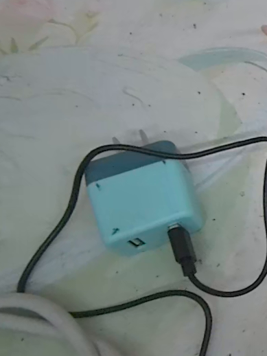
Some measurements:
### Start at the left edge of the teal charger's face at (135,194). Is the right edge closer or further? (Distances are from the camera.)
Closer.

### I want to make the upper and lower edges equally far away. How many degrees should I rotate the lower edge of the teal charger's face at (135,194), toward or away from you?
Turn it away from me by 20°.

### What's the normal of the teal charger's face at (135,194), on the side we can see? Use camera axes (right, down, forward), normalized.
[-0.35, -0.35, -0.87]

